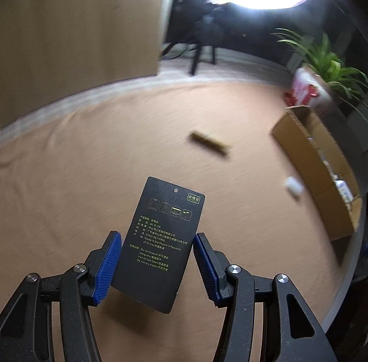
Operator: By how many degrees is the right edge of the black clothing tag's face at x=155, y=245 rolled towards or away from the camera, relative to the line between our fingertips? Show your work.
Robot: Normal (right, down, forward): [0.14, -0.34, -0.93]
Line between the fingertips: [0.99, 0.01, 0.17]
Result: Towards by 1°.
